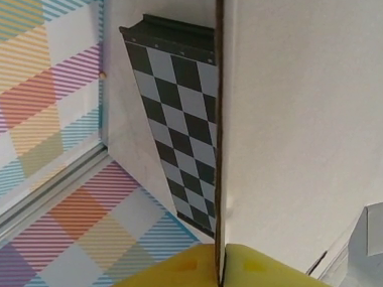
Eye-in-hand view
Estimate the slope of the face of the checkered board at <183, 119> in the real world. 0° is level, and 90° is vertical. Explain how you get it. Normal (right, down, forward): (-0.66, 0.57, -0.49)
Up: (-0.66, 0.57, -0.49)
Result: 0 degrees
